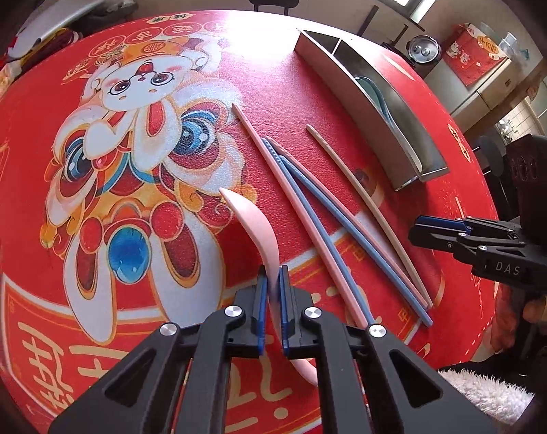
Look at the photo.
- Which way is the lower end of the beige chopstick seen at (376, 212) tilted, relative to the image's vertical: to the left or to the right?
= Right
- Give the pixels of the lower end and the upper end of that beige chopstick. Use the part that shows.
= (430, 308) and (306, 124)
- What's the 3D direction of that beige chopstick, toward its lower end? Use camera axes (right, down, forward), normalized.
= (0.57, 0.81, -0.15)
